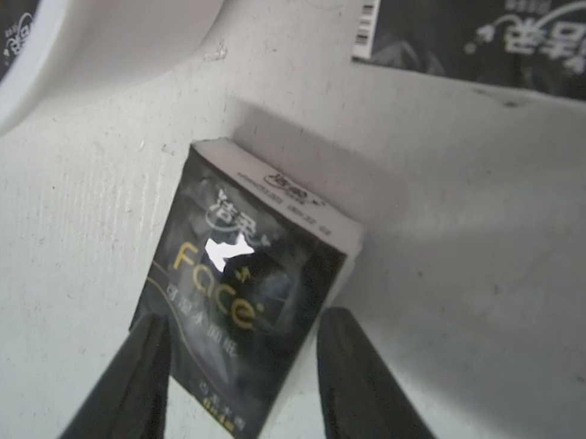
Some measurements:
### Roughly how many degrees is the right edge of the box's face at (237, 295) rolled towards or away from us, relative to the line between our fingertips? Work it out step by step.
Normal (right, down, forward): (-0.29, 0.26, -0.92)
Line between the fingertips: (0.98, -0.02, 0.20)
Result: 28 degrees towards us.

